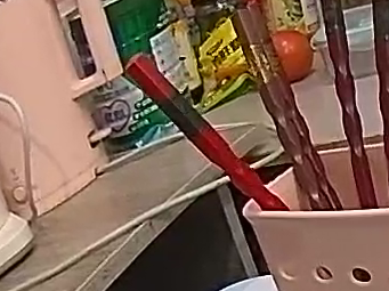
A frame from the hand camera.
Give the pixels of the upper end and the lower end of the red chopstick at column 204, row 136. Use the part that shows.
column 131, row 58 and column 280, row 215
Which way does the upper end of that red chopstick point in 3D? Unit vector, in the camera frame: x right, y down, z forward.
(-0.70, -0.68, -0.23)
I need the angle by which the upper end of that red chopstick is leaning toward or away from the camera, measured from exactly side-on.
13 degrees toward.
